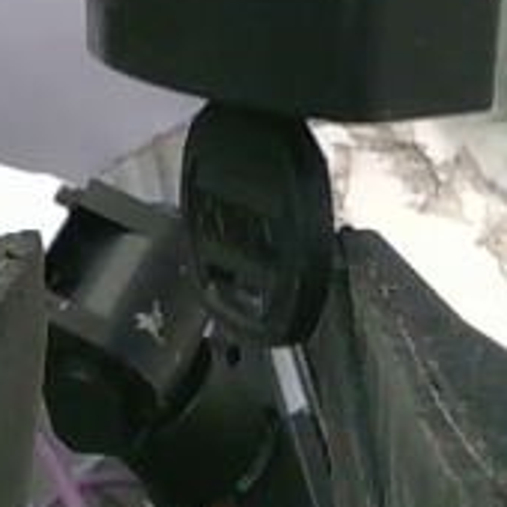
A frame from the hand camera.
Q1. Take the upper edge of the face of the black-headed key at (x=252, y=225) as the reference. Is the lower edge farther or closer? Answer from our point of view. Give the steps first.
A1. Normal (right, down, forward): [-0.77, 0.30, -0.56]
Result: Farther.

